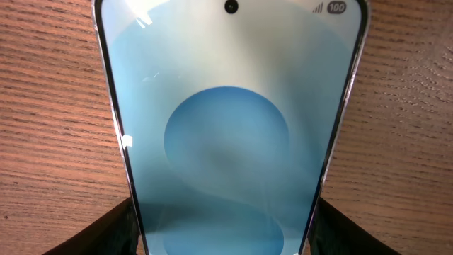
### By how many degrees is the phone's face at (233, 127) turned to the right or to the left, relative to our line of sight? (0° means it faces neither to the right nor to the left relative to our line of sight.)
4 degrees right

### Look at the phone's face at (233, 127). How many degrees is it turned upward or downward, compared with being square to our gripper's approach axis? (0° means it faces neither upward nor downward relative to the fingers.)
1 degree up

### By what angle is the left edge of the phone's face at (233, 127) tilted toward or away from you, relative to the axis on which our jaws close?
2 degrees toward

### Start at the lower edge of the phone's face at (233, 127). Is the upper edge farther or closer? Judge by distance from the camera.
Closer

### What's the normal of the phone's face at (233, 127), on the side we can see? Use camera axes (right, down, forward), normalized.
x=0.03, y=0.42, z=-0.91

